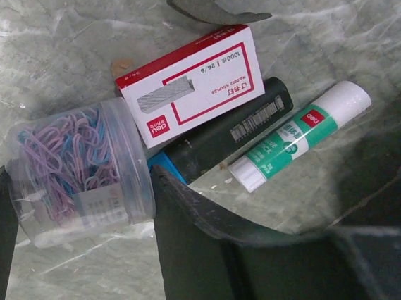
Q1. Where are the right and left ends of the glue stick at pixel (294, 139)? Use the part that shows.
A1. (362, 88) and (238, 181)

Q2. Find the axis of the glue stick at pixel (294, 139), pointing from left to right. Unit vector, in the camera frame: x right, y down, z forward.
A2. [0.77, -0.64, 0.01]

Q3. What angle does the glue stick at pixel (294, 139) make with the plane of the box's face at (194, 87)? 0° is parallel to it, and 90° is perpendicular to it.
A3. 0 deg.

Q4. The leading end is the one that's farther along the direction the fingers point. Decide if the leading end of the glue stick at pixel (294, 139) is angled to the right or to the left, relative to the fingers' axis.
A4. Right.

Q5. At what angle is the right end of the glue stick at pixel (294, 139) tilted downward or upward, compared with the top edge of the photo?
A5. 37 deg up.

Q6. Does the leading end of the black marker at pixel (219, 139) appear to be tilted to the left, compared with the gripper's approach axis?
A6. No.

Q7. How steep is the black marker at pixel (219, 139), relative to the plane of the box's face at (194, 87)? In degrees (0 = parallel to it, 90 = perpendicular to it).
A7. 3 deg.

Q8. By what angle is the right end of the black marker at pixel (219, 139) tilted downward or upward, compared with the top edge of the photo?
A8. 31 deg up.

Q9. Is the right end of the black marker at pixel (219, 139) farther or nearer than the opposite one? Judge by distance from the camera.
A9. Farther.

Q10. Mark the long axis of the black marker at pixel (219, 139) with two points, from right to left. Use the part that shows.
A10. (292, 94) and (155, 177)

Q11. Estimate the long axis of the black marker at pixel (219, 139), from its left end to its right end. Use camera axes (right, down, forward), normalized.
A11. [0.83, -0.53, 0.18]

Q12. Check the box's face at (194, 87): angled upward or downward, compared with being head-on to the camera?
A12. Down.

